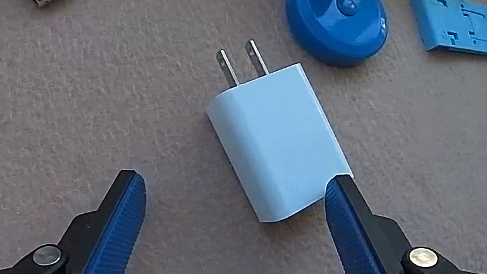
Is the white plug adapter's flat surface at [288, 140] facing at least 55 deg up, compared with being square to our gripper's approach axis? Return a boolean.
False
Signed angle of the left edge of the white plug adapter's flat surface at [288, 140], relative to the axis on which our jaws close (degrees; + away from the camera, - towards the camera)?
-14
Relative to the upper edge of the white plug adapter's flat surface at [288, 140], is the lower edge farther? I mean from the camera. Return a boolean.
False
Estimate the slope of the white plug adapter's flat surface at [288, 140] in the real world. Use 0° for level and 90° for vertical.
4 deg
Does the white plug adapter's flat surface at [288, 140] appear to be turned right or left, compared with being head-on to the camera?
Right
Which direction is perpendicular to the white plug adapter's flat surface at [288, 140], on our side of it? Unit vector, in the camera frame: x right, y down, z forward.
(0.28, -0.15, -0.95)
